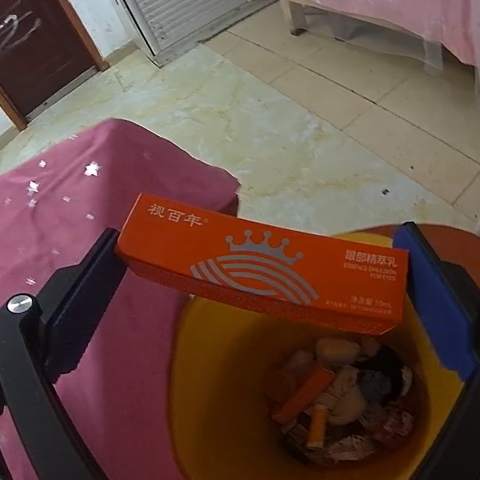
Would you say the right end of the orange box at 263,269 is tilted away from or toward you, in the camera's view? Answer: Toward me.
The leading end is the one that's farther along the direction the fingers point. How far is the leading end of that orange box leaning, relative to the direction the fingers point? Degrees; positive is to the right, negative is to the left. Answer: -75
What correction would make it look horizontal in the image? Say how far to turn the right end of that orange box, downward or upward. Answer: Turn it 14° upward.
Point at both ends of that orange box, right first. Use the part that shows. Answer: 406,297 and 122,226
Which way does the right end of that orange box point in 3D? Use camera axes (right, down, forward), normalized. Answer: [0.95, 0.25, -0.20]
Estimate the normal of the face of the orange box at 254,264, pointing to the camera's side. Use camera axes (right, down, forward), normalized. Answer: [-0.08, -0.45, -0.89]
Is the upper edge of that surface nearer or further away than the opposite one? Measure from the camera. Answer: Further away.
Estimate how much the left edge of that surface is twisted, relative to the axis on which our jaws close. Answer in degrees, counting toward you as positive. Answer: -3
